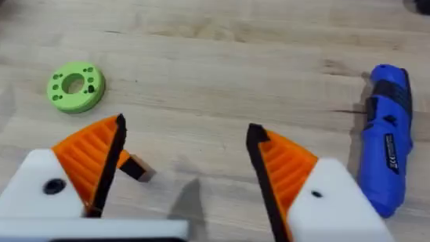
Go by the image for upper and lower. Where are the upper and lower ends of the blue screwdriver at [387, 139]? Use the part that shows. [393, 64] and [380, 216]
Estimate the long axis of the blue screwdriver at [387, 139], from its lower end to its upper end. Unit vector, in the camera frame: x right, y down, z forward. (0.30, -0.88, 0.37)
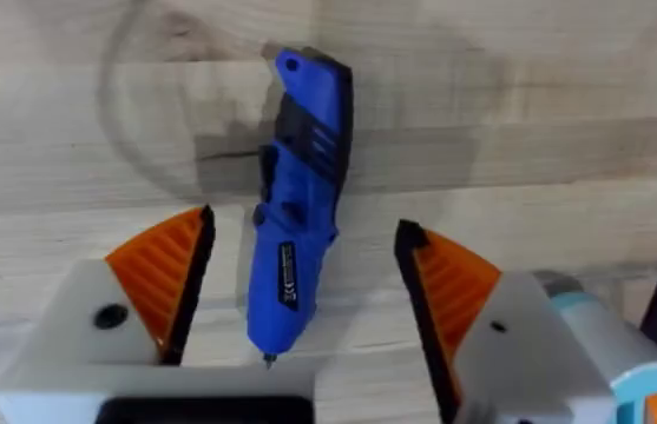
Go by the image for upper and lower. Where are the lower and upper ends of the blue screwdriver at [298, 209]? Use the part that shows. [266, 366] and [330, 52]
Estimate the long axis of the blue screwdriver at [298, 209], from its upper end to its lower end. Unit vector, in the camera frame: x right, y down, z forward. (-0.21, 0.92, 0.34)
